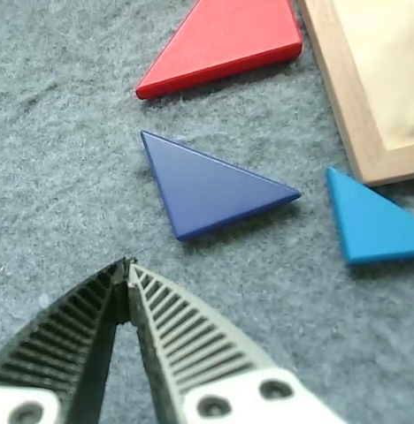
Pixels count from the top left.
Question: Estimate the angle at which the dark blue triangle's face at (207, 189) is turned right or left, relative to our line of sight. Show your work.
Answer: Normal (right, down, forward): x=-0.10, y=-0.23, z=-0.97
Result: 6° left

